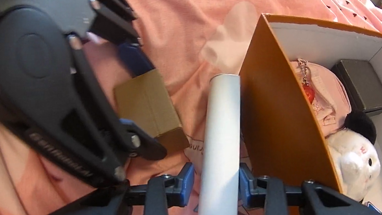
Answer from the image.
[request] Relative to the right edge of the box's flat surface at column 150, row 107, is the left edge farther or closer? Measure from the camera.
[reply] farther
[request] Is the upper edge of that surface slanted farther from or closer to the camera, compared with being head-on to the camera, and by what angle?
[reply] farther by 25 degrees
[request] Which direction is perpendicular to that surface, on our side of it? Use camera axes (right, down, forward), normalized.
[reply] [-0.07, -0.41, -0.91]
